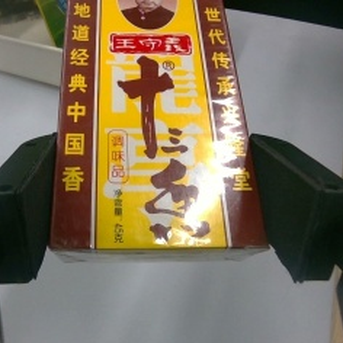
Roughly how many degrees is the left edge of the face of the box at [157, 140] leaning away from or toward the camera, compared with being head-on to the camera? 8 degrees toward the camera
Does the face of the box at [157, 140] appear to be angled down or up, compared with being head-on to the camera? up
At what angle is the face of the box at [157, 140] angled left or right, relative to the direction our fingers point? 4 degrees right
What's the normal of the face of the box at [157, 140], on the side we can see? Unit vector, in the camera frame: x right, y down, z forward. (0.16, -0.39, -0.91)
